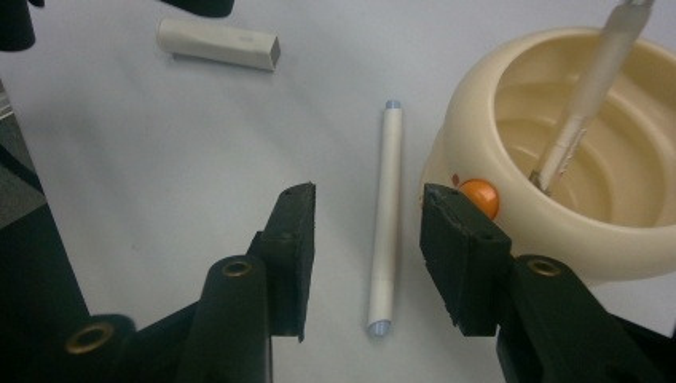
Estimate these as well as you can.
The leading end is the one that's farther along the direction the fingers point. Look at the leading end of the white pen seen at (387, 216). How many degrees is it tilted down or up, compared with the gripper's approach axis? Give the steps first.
Ends: upper (395, 101); lower (378, 336)
Axis, lower to upper (right, down, forward): x=0.12, y=-0.93, z=0.36
Fingers: x=-0.01, y=-0.30, z=0.95
Result: 52 degrees up
